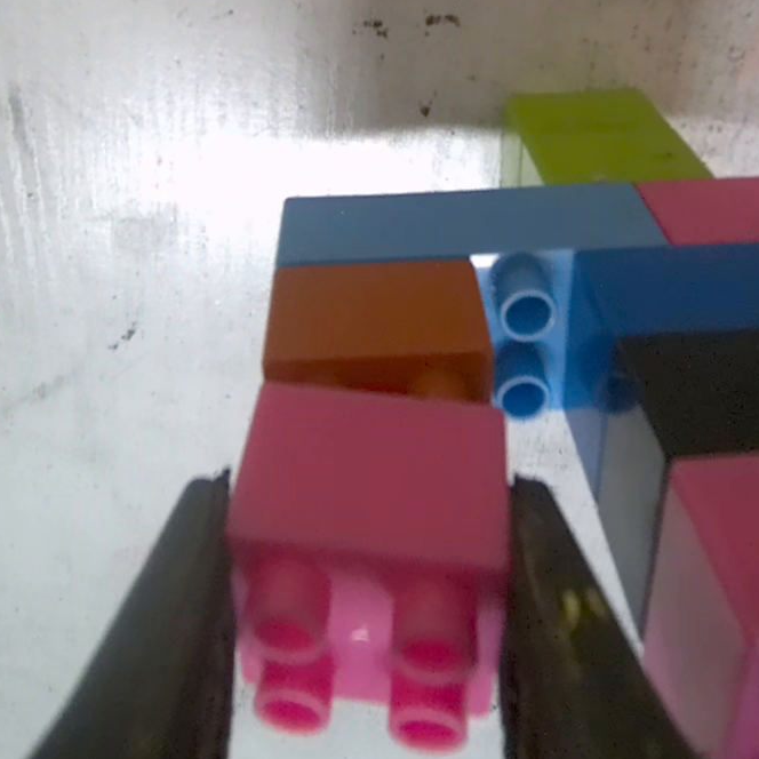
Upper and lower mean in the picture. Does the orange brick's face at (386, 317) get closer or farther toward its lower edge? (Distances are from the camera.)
closer
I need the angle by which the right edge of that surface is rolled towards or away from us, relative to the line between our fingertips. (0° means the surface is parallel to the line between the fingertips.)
towards by 4°
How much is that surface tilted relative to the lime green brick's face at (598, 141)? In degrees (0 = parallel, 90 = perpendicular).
4°
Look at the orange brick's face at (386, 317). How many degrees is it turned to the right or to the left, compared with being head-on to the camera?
left by 5°
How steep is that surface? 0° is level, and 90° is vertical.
86°
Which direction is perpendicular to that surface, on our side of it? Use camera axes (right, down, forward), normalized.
x=-0.07, y=-0.68, z=-0.73
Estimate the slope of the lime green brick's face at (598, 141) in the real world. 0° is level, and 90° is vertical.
82°
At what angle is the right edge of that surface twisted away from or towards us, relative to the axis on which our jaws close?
towards by 1°
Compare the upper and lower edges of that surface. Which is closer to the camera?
lower
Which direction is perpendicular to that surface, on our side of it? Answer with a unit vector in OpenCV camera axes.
x=-0.01, y=-0.64, z=-0.77
